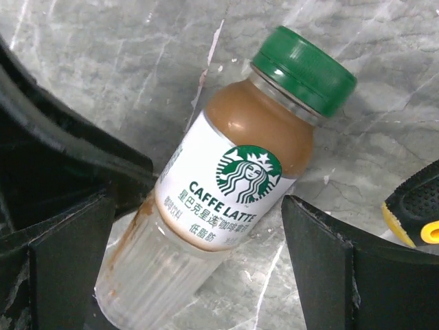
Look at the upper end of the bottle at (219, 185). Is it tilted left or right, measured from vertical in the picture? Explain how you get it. Ends: upper (322, 51); lower (112, 324)
Result: right
